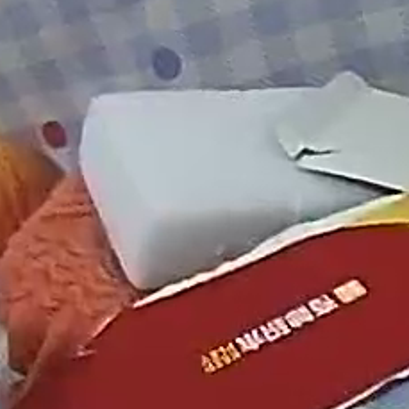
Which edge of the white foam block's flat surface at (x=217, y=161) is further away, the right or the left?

right

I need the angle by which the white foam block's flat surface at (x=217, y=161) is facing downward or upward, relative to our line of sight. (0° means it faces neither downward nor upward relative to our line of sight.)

up by 51 deg

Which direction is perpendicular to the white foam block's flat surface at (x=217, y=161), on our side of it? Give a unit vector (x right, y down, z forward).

x=0.21, y=-0.74, z=-0.64

